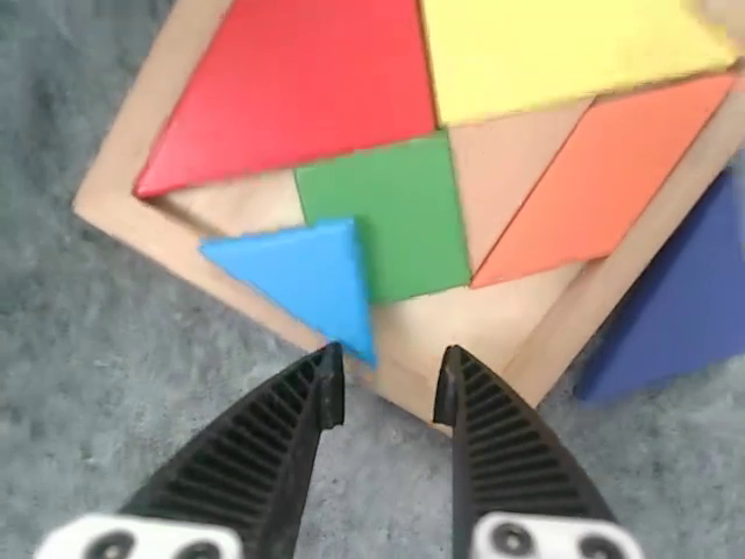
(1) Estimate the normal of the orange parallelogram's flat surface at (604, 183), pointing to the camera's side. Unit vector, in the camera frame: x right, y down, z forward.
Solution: [0.06, 0.22, -0.97]
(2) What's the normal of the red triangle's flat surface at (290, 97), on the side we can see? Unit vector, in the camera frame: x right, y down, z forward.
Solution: [0.09, 0.25, -0.96]
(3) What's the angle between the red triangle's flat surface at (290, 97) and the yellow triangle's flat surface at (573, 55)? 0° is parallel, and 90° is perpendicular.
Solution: 3 degrees
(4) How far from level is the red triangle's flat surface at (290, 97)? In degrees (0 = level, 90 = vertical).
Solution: 1 degree
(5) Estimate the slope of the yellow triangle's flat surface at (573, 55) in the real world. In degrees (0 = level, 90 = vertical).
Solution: 2 degrees
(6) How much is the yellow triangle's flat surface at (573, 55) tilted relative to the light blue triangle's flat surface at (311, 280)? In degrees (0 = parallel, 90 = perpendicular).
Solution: 2 degrees
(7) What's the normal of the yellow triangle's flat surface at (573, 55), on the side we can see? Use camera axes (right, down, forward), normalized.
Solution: [0.07, 0.20, -0.98]
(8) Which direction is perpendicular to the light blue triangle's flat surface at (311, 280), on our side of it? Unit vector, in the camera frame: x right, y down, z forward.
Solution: [0.08, 0.24, -0.97]
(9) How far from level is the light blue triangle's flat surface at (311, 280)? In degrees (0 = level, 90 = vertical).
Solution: 0 degrees
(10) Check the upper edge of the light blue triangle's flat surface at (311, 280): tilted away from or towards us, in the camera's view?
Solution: towards us
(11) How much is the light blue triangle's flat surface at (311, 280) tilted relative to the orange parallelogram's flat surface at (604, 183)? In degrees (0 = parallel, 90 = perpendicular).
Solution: 2 degrees
